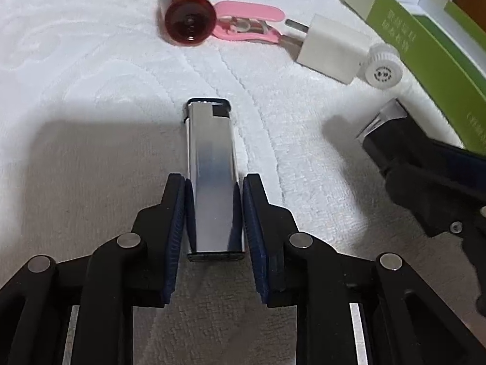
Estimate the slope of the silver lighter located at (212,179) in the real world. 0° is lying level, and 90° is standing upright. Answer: 4 degrees
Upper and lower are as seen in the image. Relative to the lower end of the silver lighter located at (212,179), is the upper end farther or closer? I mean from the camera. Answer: farther
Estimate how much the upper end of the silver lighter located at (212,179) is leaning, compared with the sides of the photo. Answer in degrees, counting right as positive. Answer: -2
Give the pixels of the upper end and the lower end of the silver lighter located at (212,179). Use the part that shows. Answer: (209,97) and (216,260)
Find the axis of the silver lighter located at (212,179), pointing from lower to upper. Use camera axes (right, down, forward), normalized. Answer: (-0.10, -0.88, 0.46)
